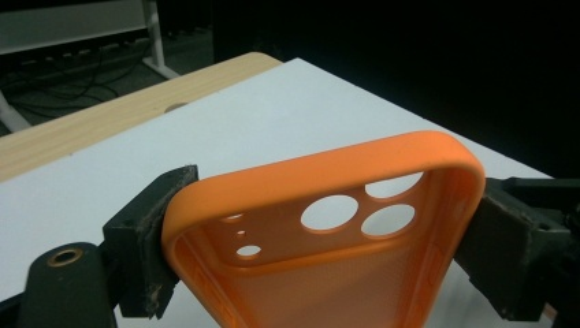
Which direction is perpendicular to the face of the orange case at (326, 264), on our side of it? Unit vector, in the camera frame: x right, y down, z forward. (0.10, 0.56, -0.82)
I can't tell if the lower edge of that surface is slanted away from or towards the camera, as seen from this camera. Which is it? away
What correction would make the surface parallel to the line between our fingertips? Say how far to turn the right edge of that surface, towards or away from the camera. turn it 6 degrees towards the camera
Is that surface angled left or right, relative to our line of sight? right
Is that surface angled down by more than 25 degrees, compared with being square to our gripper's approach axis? nope
